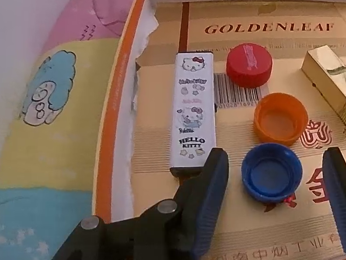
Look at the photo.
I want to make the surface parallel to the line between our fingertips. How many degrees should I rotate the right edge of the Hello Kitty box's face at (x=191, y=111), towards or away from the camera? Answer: Turn it 10 degrees towards the camera
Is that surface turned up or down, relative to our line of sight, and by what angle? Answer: 31 degrees up
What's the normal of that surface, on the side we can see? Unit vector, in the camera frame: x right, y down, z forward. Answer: (-0.13, -0.45, -0.88)
